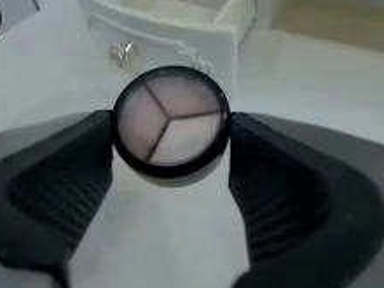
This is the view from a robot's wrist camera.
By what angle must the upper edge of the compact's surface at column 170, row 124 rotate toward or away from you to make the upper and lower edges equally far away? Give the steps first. Normal (right, down, forward): x=-0.04, y=-0.08, z=-1.00
Result: Turn it toward me by 8 deg.
